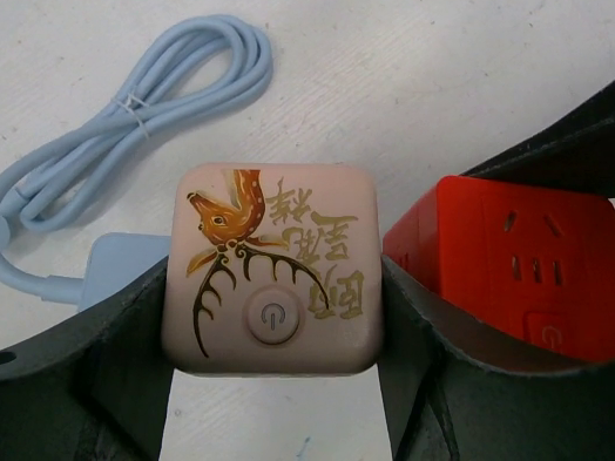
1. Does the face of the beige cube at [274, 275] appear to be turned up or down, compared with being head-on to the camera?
Up
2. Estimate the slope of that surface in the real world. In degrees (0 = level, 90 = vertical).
21°
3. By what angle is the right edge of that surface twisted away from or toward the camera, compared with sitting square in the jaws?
0°
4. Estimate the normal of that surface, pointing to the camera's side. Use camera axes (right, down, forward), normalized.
x=0.02, y=-0.29, z=-0.96
